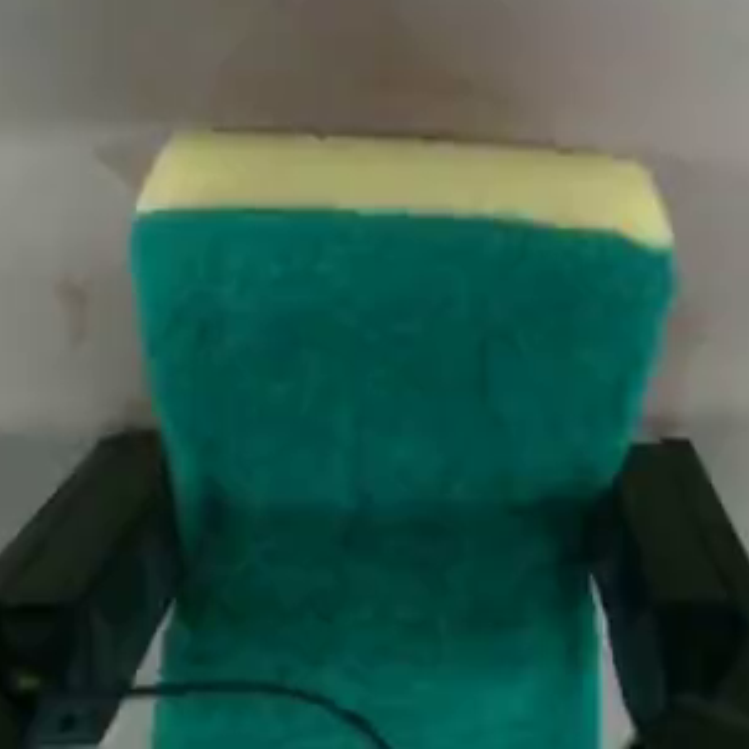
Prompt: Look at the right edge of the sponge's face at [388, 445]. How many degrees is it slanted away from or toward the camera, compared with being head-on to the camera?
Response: 1 degree toward the camera

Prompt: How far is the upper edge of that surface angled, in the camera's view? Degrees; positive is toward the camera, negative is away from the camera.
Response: 31

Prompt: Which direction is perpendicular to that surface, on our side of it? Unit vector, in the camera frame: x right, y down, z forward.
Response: [-0.04, 0.46, -0.89]

